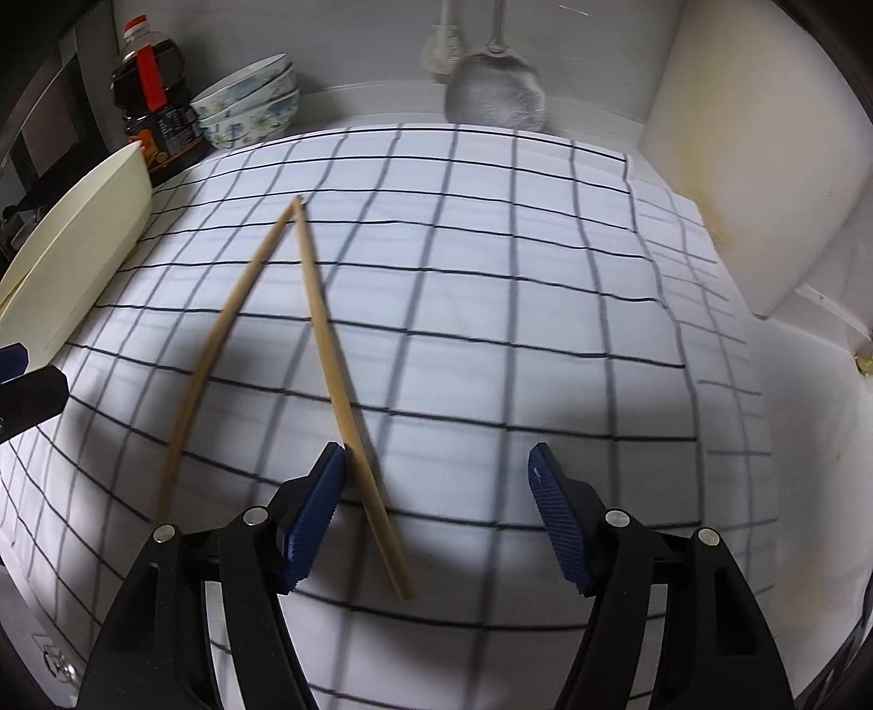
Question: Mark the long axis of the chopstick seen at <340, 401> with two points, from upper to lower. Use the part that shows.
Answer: <298, 196> and <409, 598>

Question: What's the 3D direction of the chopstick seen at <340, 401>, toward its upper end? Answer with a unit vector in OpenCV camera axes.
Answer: [-0.36, -0.80, 0.48]

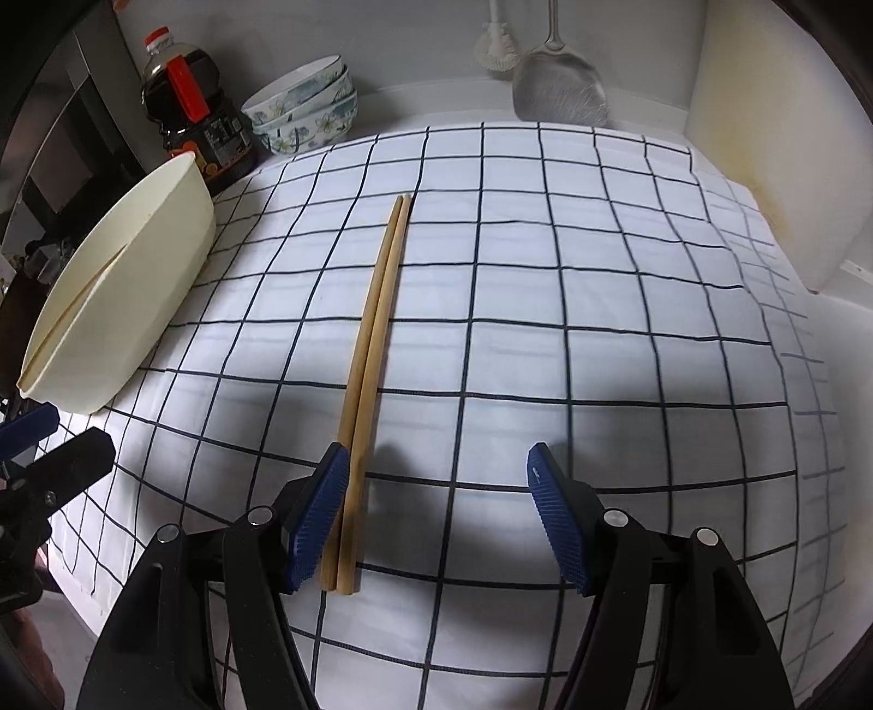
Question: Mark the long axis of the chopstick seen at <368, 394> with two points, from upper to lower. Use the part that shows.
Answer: <409, 195> and <345, 594>

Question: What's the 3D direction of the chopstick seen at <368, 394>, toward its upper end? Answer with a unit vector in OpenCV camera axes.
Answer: [0.07, -0.87, 0.50]

